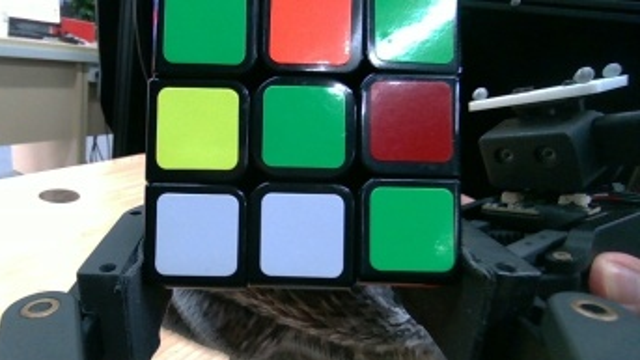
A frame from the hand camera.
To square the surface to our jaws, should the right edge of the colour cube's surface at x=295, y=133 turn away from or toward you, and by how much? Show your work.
Normal (right, down, forward): (0.19, -0.07, -0.98)
Line between the fingertips: (0.98, 0.01, 0.18)
Result: 0°

